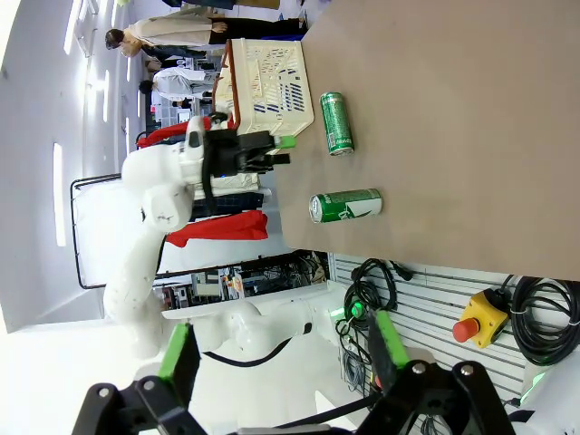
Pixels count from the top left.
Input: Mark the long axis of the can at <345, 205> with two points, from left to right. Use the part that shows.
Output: <309, 210> and <382, 201>
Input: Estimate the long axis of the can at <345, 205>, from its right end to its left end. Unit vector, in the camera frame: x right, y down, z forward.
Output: [-0.95, 0.13, -0.28]
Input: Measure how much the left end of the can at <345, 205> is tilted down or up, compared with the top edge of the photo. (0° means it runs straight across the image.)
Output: 7 deg down
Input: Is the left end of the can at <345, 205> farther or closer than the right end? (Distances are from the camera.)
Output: closer
